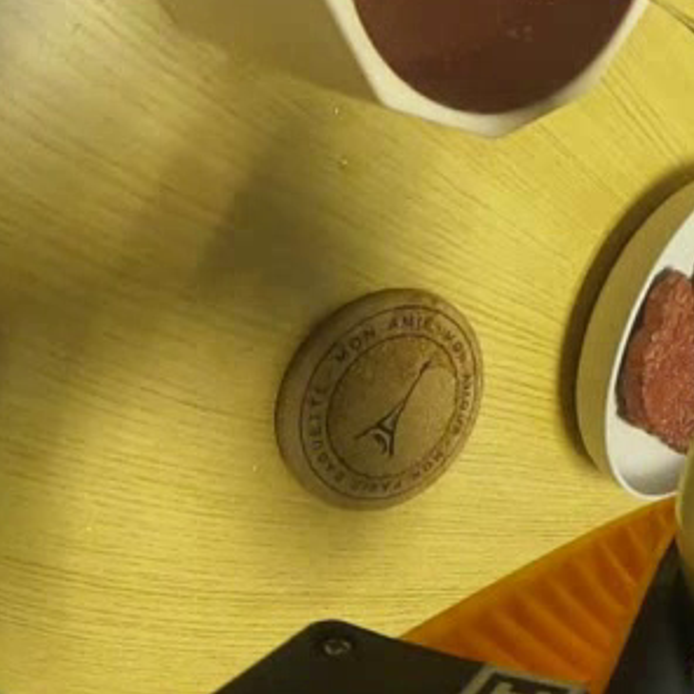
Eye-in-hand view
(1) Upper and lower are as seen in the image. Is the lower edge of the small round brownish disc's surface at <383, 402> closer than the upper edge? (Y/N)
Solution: N
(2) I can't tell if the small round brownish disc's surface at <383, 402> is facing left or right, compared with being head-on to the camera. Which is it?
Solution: right
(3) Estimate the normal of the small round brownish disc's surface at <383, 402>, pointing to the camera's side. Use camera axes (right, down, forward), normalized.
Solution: x=0.60, y=0.33, z=-0.73
